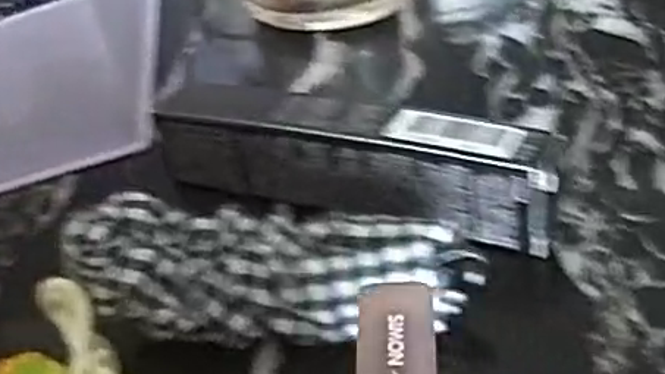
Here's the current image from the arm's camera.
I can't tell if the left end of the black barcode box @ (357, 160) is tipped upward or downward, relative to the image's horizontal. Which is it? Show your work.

Ends: left (152, 128); right (562, 200)
Result: Upward

